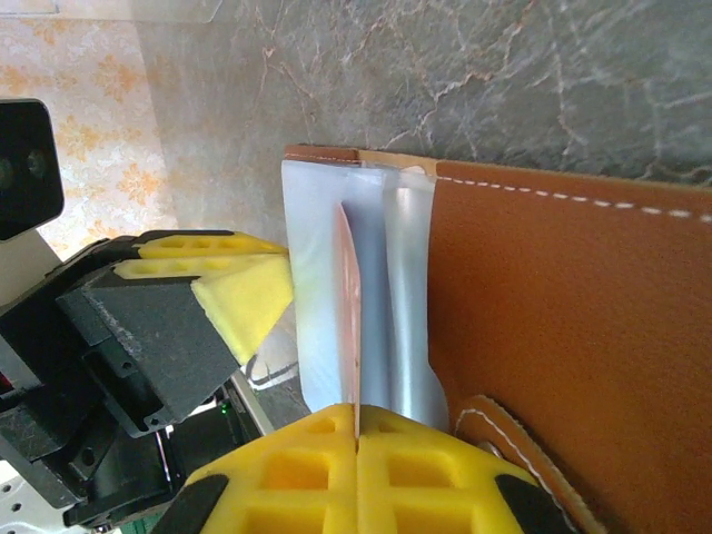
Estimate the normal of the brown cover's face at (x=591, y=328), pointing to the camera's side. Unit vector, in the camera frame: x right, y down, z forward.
[-0.86, 0.15, -0.48]
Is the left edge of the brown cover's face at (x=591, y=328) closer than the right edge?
nope
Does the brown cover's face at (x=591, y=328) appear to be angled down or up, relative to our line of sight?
down
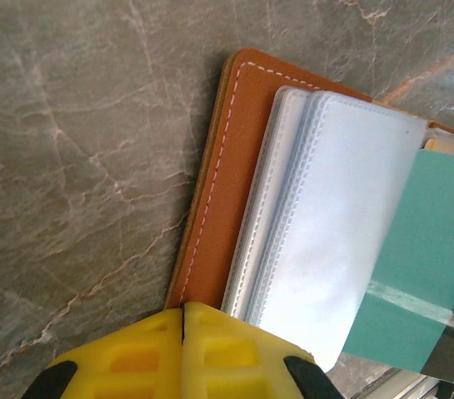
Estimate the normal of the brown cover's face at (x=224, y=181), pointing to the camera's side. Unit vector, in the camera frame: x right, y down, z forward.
[0.49, 0.34, -0.81]
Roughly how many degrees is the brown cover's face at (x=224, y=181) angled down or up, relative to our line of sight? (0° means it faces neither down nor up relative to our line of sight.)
19° down
